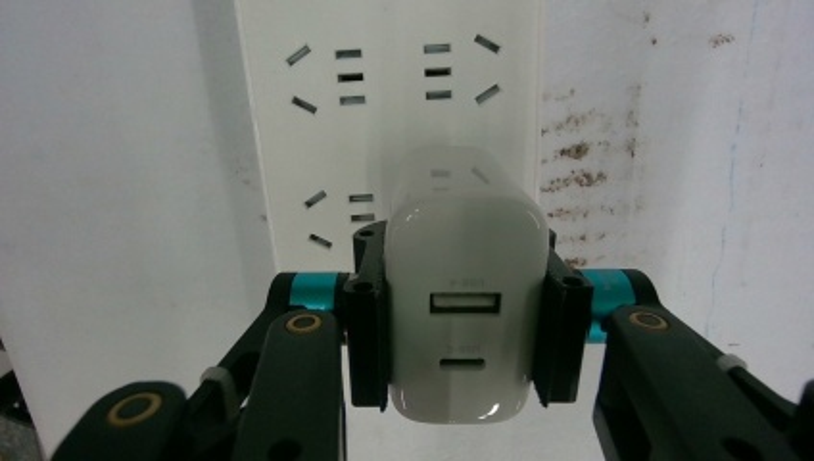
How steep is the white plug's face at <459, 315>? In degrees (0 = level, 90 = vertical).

1°

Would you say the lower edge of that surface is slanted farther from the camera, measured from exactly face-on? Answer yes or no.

yes

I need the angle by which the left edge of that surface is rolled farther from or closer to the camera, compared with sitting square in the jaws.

farther by 1°

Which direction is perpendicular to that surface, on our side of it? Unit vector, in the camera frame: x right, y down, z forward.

[-0.01, 0.29, -0.96]

